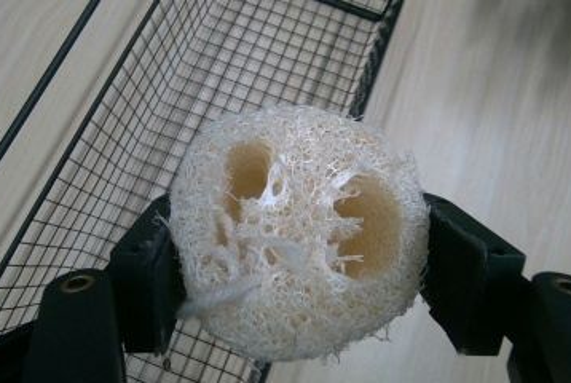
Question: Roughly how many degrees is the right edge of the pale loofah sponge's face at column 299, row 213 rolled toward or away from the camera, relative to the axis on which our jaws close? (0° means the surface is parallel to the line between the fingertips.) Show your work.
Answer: Normal (right, down, forward): (0.16, -0.29, -0.94)
Line between the fingertips: (1.00, 0.00, 0.05)
Result: 6° away.

